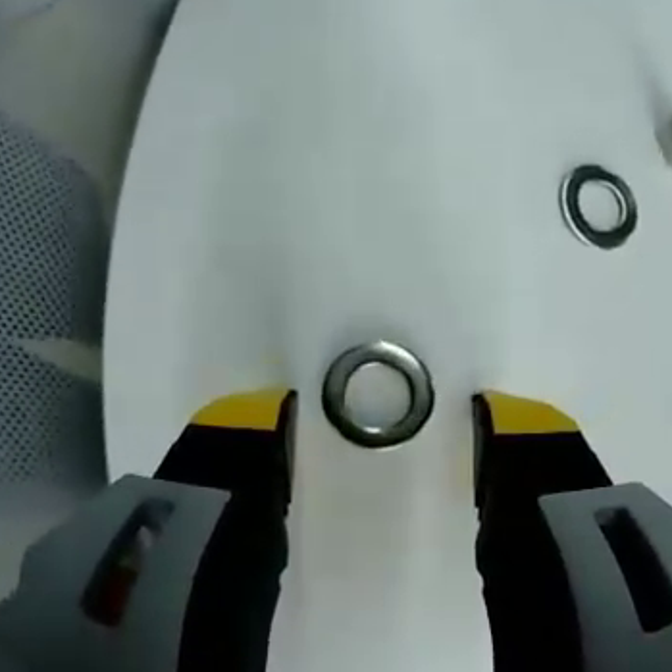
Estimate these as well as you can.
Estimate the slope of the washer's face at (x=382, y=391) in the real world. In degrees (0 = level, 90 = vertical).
1 degree

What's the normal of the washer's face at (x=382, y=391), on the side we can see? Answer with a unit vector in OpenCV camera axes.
(-0.10, -0.06, -0.99)

